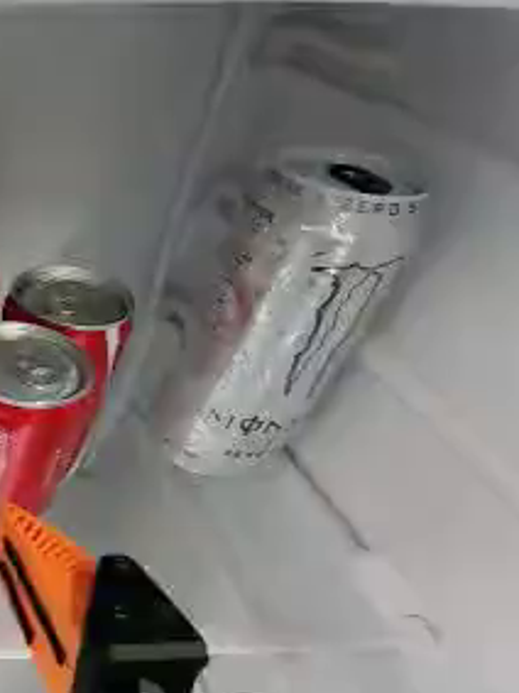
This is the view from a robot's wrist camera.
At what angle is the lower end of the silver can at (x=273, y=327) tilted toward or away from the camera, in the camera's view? 27 degrees away
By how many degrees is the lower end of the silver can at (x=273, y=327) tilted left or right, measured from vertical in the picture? 28 degrees left
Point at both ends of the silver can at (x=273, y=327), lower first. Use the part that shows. (x=194, y=472) and (x=364, y=154)
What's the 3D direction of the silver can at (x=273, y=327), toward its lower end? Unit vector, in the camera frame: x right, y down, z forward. x=-0.34, y=0.82, z=0.45
